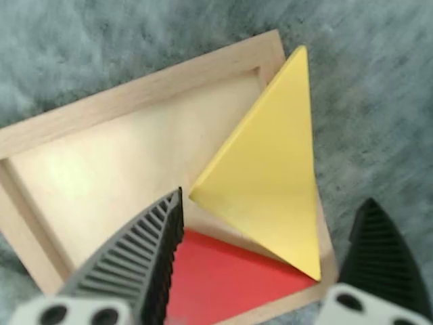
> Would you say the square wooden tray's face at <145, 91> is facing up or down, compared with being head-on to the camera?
Down.
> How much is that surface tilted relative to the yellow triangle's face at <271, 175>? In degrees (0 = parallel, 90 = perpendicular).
1°.
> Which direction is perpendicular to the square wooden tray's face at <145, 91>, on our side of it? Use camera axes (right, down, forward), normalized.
(0.07, 0.40, -0.91)
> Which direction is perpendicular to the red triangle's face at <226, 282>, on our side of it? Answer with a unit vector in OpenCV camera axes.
(0.07, 0.36, -0.93)
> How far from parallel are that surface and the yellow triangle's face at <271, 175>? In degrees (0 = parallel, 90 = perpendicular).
2°.
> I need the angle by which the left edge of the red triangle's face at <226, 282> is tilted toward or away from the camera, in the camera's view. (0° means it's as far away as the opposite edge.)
Toward by 7°.
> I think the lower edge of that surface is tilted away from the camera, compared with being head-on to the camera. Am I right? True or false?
True.
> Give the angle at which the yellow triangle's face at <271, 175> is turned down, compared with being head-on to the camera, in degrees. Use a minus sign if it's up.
26
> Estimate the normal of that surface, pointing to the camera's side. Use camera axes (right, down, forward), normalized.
(0.05, 0.40, -0.92)
